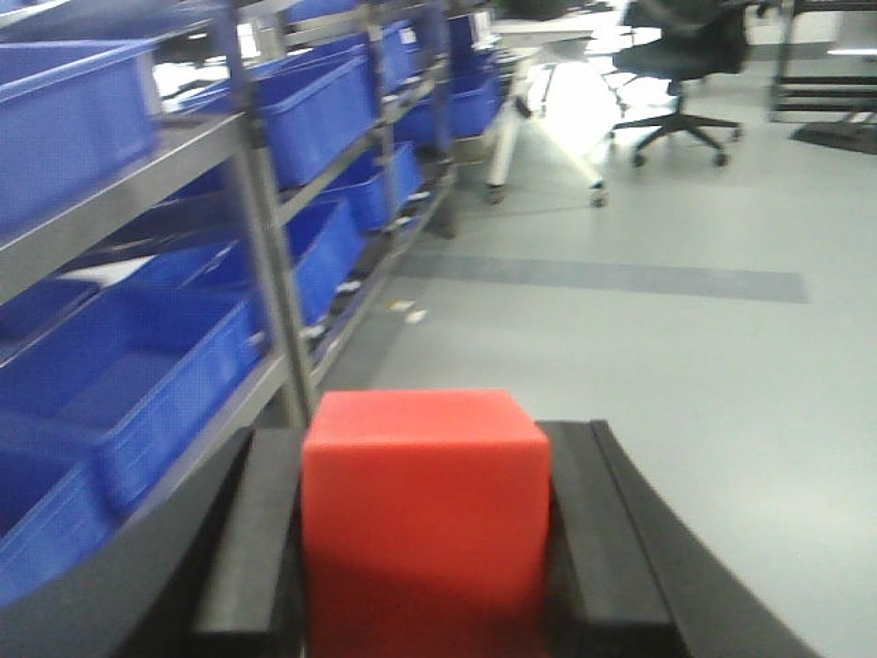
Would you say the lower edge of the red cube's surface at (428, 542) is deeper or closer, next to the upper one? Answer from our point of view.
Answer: Deeper
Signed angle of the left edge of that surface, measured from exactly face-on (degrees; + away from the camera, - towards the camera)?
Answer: -1
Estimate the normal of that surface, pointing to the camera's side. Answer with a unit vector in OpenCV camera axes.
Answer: [0.03, 0.27, -0.96]
